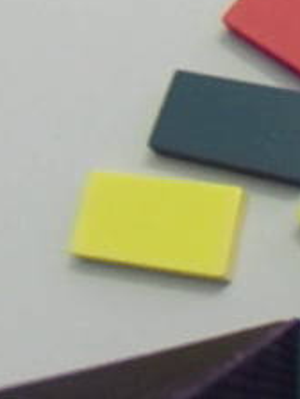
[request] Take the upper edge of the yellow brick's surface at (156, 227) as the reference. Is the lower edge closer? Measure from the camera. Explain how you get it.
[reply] Normal (right, down, forward): x=-0.42, y=-0.29, z=-0.86
Result: yes
